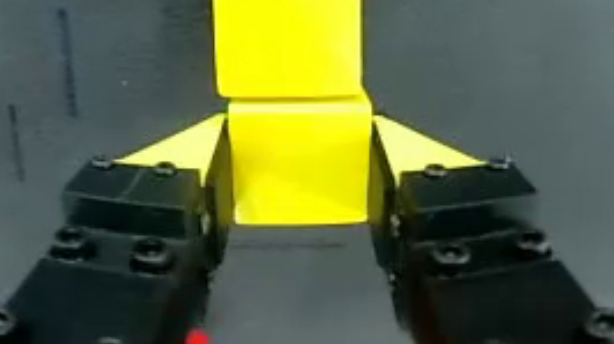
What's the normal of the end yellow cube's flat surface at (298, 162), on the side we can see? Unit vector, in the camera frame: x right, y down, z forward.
(0.01, 0.46, -0.89)

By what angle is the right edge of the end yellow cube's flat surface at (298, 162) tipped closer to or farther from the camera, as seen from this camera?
1° closer

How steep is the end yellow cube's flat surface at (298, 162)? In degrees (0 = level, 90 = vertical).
2°

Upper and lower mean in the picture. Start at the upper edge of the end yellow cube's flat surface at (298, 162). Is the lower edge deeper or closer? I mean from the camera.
deeper

